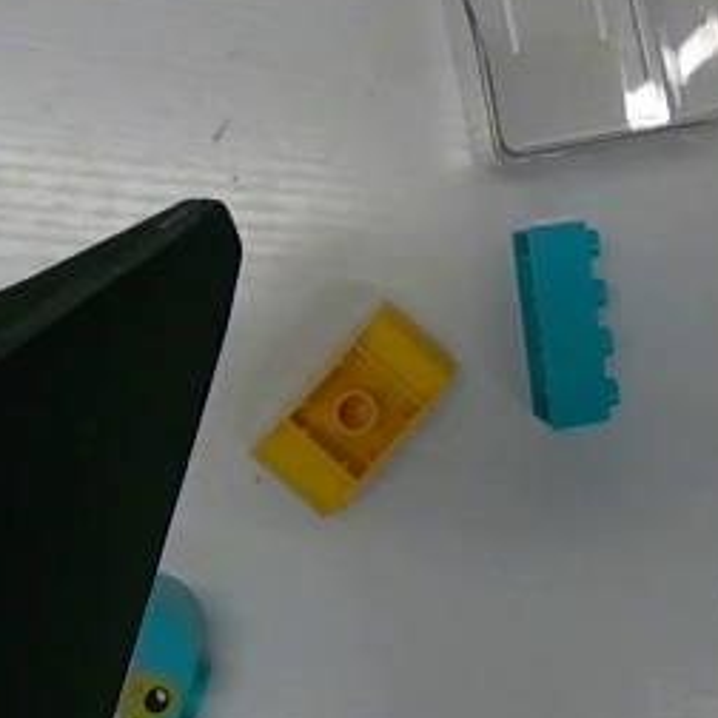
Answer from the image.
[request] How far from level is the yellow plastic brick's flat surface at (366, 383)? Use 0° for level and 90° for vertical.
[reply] 2 degrees
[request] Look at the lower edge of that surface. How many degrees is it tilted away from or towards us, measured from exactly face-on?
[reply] away by 7 degrees
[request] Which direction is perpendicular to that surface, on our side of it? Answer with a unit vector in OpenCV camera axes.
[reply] x=0.00, y=0.09, z=-1.00
